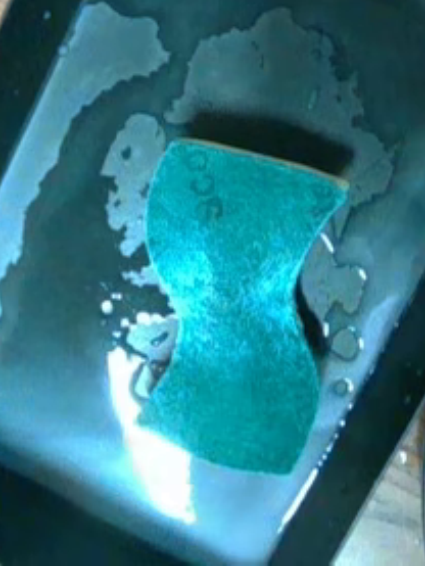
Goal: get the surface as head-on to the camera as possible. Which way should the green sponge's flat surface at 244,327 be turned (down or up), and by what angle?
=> Turn it up by 17 deg.
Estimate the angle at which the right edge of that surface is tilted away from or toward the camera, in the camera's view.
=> 0 deg.
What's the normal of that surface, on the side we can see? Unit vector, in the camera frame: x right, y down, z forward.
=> [-0.04, 0.23, -0.97]
